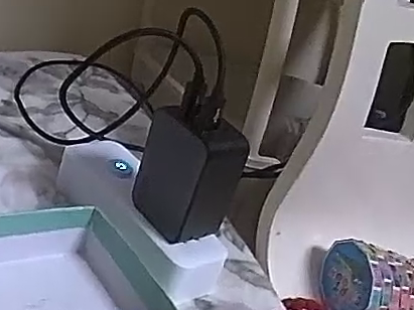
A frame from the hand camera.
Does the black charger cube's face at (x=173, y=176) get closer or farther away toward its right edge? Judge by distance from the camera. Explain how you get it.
Normal (right, down, forward): x=-0.61, y=0.14, z=-0.78
Result: Closer.
